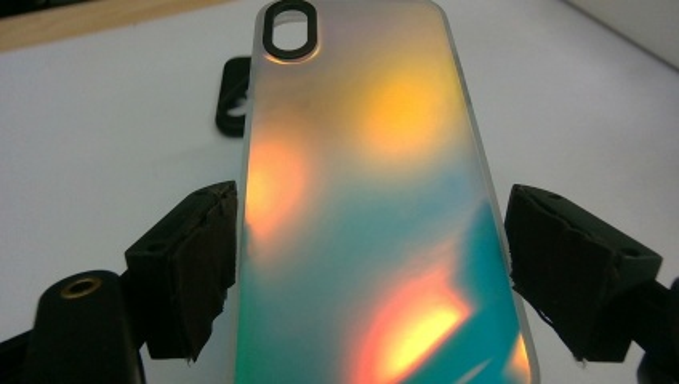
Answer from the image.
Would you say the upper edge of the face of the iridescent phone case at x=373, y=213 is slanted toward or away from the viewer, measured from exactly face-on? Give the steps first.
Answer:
Normal (right, down, forward): (0.06, -0.42, -0.91)
Result: Away from the viewer
